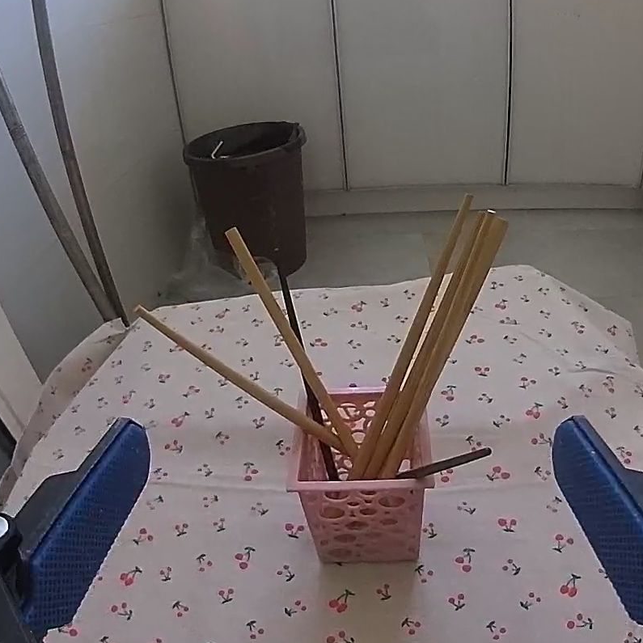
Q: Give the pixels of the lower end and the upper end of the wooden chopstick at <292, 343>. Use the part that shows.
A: <357, 454> and <230, 229>
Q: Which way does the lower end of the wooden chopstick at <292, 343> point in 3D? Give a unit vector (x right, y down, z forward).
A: (0.48, 0.87, 0.10)
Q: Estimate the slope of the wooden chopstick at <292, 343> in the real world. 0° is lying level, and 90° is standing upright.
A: 53 degrees.
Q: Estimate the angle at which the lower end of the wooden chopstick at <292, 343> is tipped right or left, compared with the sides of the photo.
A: Right by 29 degrees.
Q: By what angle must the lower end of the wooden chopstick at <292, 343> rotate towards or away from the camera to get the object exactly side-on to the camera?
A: Turn it towards the camera by 7 degrees.
